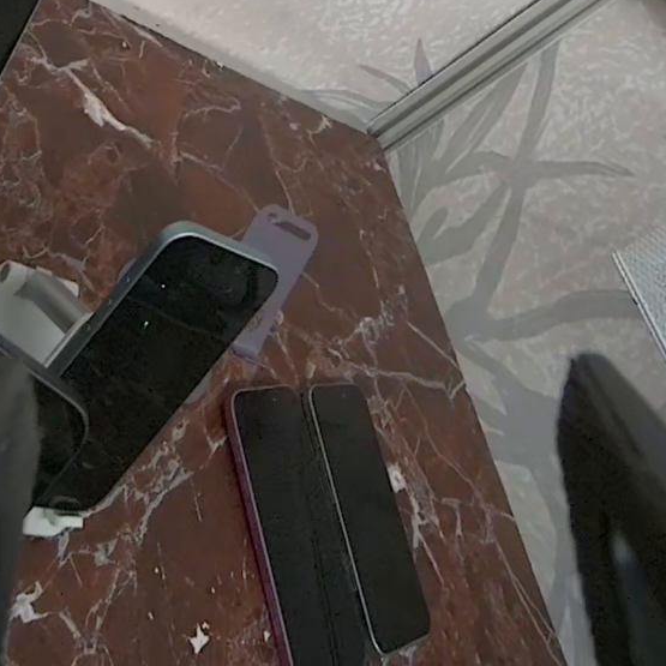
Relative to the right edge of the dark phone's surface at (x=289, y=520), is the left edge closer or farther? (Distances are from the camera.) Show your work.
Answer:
Normal (right, down, forward): (0.77, -0.39, -0.51)
Result: Closer
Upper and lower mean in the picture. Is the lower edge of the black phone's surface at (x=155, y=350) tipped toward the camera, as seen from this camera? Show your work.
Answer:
Normal (right, down, forward): (0.45, 0.72, -0.54)
Result: No
